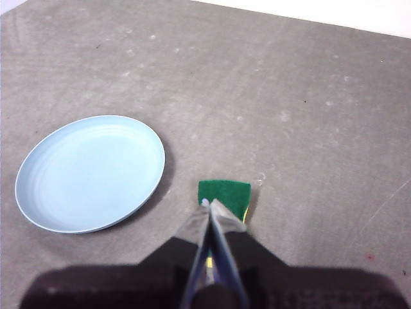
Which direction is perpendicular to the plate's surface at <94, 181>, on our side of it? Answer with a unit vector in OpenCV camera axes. (-0.04, -0.62, -0.78)
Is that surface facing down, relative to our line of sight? no
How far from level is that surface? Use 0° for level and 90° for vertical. 1 degree
